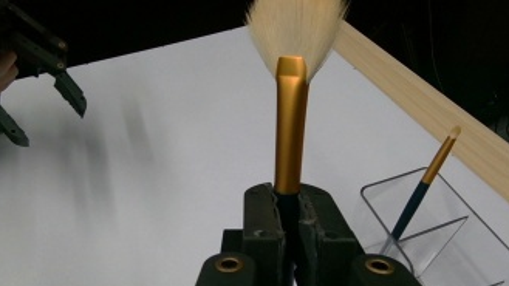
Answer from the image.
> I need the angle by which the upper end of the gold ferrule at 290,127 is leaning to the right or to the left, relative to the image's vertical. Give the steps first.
Ends: upper 293,56; lower 287,194
Result: 2 degrees to the right
